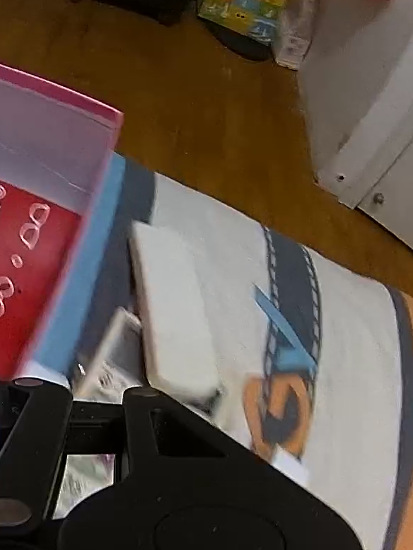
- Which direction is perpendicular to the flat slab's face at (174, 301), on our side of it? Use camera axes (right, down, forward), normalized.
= (0.49, -0.63, -0.61)
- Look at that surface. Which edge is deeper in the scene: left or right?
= The right edge.
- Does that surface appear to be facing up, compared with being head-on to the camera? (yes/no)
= Yes.
